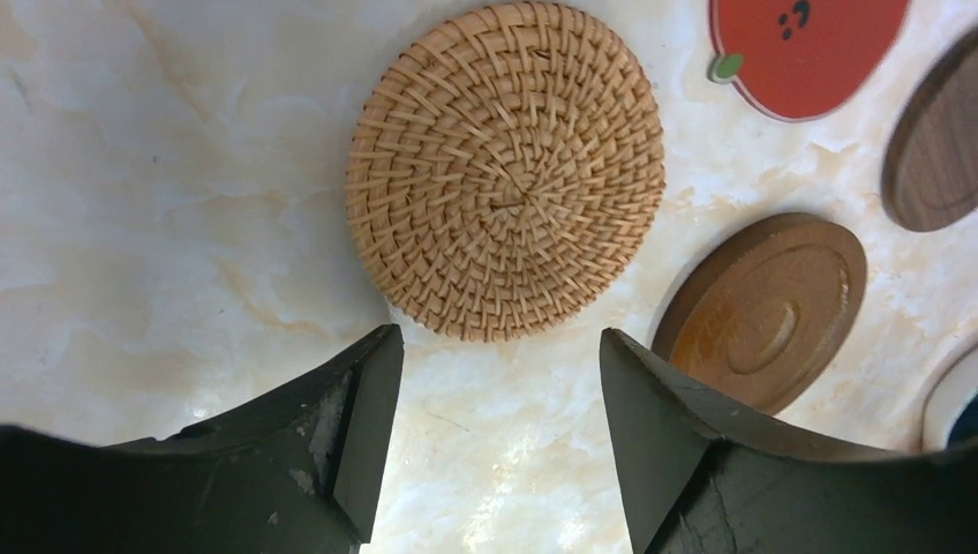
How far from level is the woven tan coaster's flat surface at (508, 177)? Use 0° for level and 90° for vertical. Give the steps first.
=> Normal (right, down, forward): [0.36, 0.45, -0.82]
Up: [0.35, 0.45, -0.82]
Result: 1°
